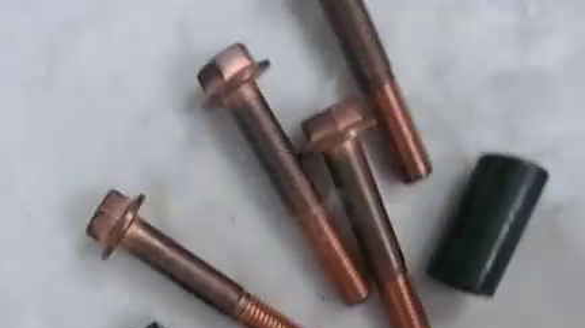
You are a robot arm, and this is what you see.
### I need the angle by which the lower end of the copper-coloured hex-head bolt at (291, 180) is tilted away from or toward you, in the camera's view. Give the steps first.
Ends: lower (362, 301); upper (217, 54)
Axis, upper to lower (right, down, forward): x=0.52, y=0.85, z=0.04
Result: 3° away

